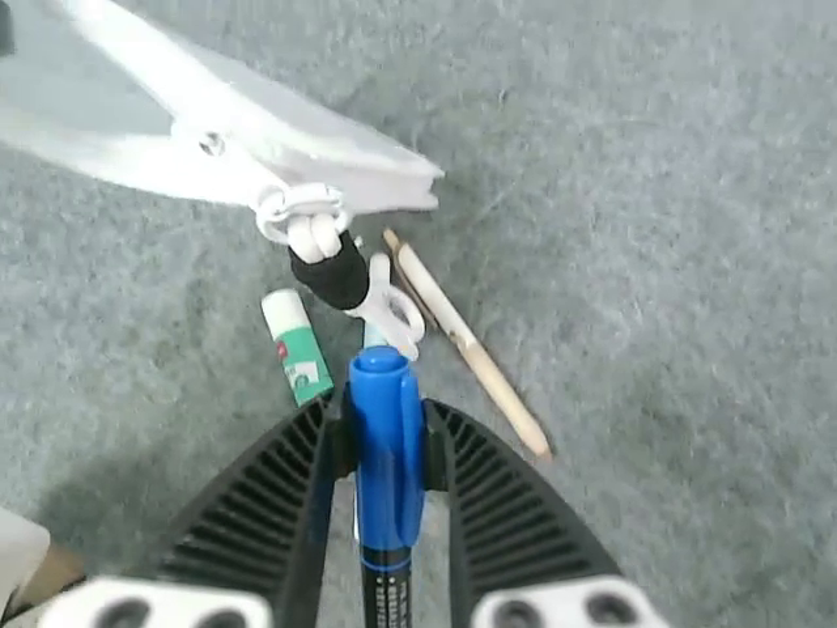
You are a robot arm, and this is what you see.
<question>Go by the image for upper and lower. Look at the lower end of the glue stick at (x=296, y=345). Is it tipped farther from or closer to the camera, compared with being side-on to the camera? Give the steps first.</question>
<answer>Ends: lower (x=316, y=399); upper (x=277, y=291)
Axis, upper to lower (right, down, forward): [0.38, 0.87, -0.33]
Result: Closer</answer>
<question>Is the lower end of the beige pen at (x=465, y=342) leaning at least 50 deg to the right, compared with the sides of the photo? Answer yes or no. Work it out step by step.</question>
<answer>Ends: lower (x=548, y=458); upper (x=385, y=230)
Result: No</answer>
